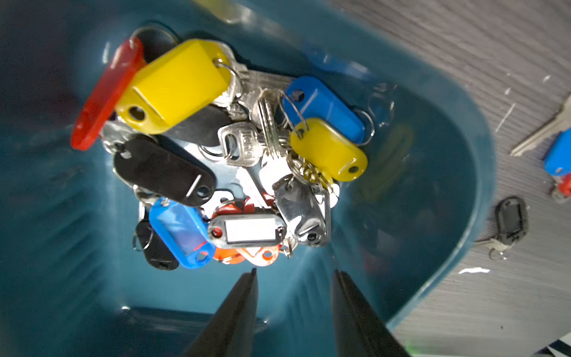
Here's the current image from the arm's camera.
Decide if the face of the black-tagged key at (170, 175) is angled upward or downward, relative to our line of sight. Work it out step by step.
Normal (right, down, forward): (0.40, 0.27, -0.88)
Result: Downward.
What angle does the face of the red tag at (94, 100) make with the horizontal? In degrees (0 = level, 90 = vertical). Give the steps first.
Normal (right, down, forward): (-0.39, -0.14, -0.91)
Up: (0.10, 0.51, -0.86)
Result: 48 deg.
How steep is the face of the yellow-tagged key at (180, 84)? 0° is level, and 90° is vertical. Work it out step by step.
Normal (right, down, forward): (0.25, 0.39, -0.89)
Up: (0.10, 0.51, -0.86)
Result: 11 deg.
